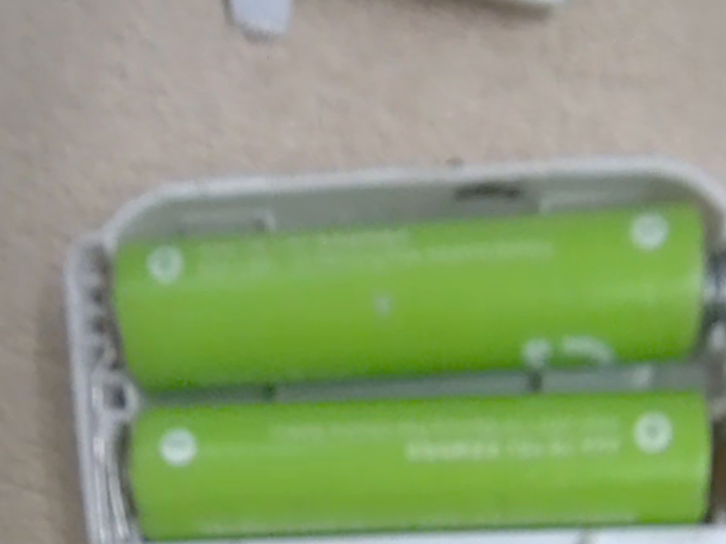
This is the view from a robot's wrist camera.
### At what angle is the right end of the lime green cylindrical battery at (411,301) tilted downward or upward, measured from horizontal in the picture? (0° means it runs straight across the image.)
4 degrees up

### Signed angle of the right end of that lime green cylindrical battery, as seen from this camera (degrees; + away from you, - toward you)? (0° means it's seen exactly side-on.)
-3

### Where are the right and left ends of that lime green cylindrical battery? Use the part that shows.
(707,277) and (116,324)

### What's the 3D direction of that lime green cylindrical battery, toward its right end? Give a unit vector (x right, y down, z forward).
(0.99, -0.08, -0.09)

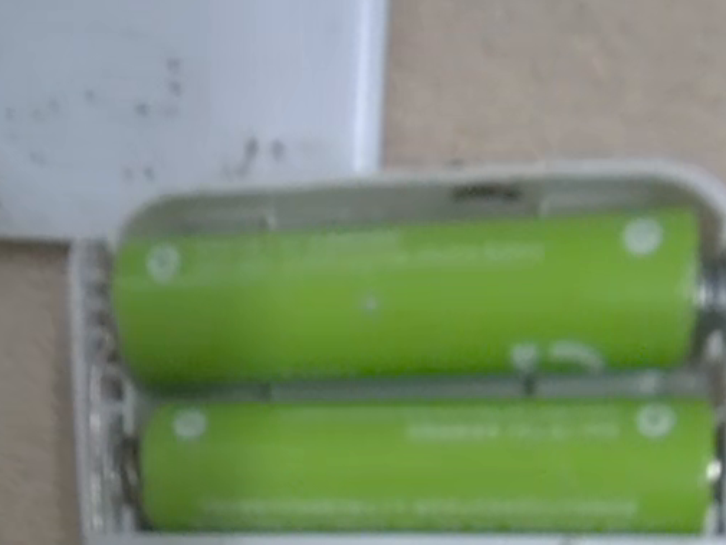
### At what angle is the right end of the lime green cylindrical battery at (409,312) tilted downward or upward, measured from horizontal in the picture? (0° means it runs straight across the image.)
2 degrees up

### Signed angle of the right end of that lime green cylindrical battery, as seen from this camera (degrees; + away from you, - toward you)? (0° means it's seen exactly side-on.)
-7

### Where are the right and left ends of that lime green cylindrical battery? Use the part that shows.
(706,301) and (115,324)

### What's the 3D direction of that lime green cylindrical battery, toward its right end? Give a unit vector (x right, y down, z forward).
(0.99, -0.04, -0.16)

